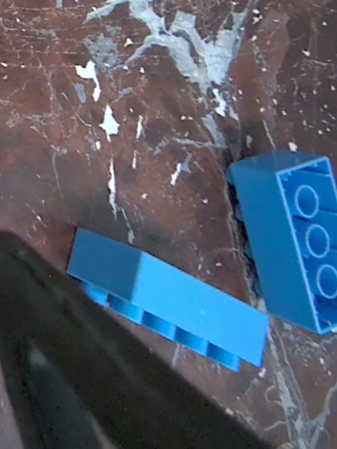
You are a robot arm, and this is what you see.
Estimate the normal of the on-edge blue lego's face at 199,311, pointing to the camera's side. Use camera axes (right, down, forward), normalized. [0.75, 0.18, -0.63]
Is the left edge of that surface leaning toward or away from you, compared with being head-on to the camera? Toward
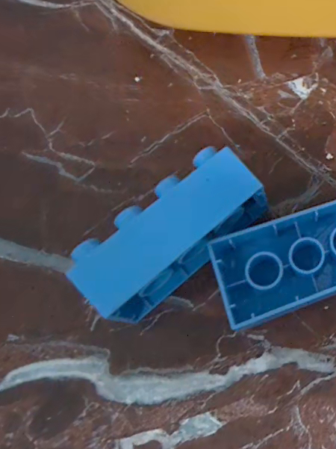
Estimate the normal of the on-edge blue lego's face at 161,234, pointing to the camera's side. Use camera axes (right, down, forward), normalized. [-0.23, -0.23, -0.95]
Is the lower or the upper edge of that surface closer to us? Lower
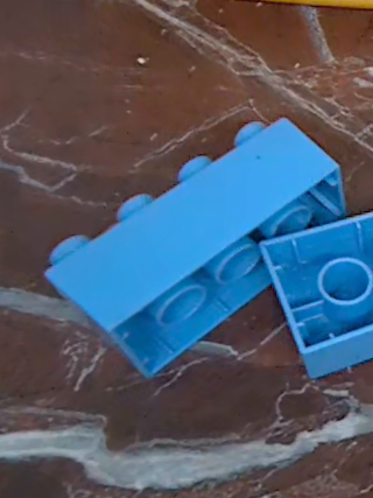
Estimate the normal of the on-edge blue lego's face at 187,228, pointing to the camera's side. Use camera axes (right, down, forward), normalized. [-0.19, -0.46, -0.87]
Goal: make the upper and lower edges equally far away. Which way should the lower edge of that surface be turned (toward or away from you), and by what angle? Turn it 29 deg away from me
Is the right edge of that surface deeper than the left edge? No
